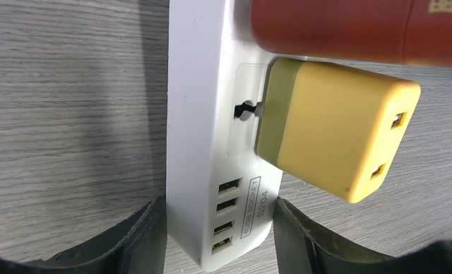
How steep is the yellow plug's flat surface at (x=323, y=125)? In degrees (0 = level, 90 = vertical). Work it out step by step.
Normal (right, down, forward): [-0.70, 0.14, -0.70]
Up: [0.47, 0.09, -0.88]
Result: 72 deg
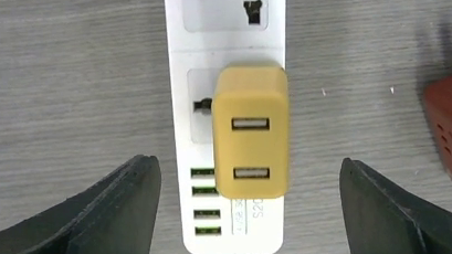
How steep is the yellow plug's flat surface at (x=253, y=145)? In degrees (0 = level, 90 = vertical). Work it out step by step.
Normal (right, down, forward): [-0.09, 0.36, -0.93]
Up: [-0.04, 0.36, -0.93]
Result: 3 deg
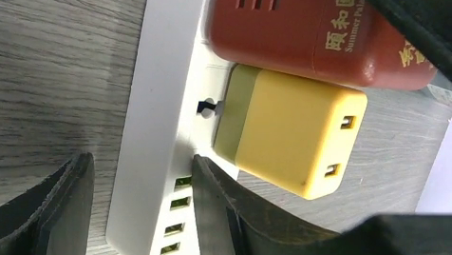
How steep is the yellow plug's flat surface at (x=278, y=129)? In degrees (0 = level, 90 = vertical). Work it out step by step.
Normal (right, down, forward): [-0.59, 0.07, -0.80]
Up: [0.77, 0.30, -0.57]
Result: 89 deg
